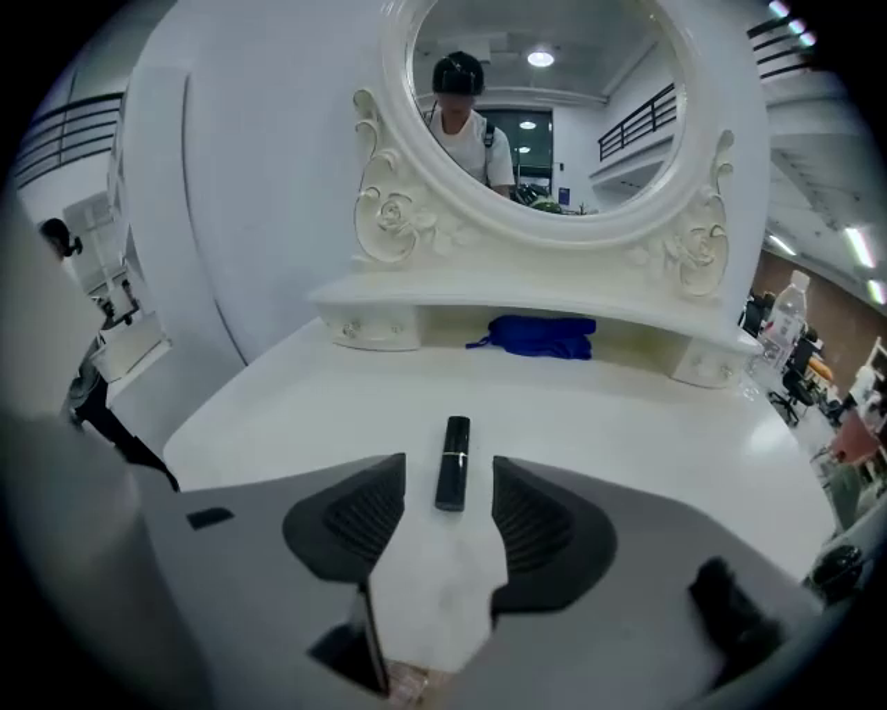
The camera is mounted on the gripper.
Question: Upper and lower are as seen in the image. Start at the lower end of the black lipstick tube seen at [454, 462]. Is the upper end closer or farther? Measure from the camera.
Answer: farther

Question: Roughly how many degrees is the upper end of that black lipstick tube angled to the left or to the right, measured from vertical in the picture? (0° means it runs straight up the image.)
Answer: 7° right

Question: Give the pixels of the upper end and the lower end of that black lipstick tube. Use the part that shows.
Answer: [460, 416] and [448, 511]

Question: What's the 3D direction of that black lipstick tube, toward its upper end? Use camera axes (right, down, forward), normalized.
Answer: (0.15, -0.61, 0.78)

